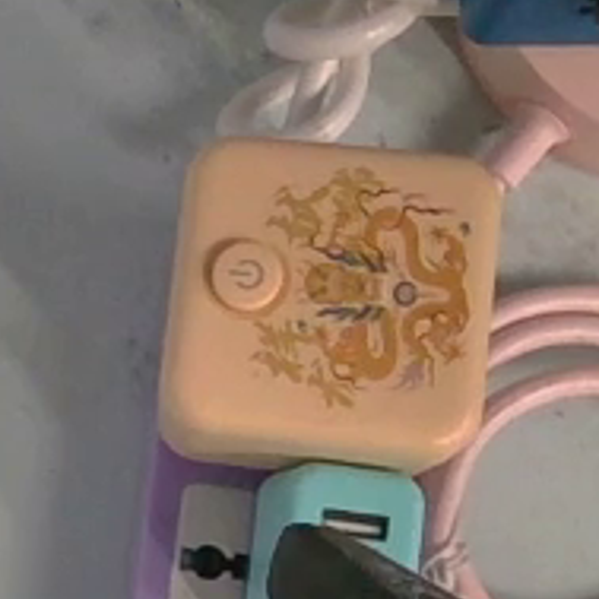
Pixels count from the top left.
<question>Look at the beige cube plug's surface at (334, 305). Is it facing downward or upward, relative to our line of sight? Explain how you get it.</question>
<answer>Normal (right, down, forward): (0.12, -0.21, -0.97)
Result: Up</answer>
